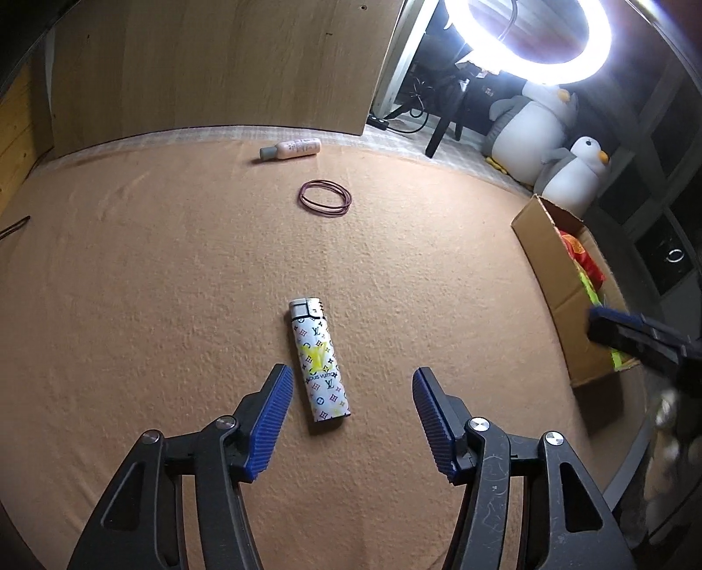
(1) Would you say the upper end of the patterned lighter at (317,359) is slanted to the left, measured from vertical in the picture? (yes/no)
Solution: yes
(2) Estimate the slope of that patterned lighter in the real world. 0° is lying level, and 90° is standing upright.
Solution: 1 degree
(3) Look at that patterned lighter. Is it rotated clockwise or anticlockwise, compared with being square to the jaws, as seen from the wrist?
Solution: anticlockwise
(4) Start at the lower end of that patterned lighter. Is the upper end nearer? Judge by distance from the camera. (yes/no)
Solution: no
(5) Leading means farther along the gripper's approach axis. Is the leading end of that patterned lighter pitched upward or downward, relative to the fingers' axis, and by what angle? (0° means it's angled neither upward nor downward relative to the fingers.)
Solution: 47 degrees up
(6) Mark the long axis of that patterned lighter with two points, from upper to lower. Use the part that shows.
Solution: (303,297) and (333,421)
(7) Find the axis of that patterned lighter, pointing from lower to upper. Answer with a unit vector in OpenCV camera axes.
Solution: x=-0.26, y=-0.83, z=0.48
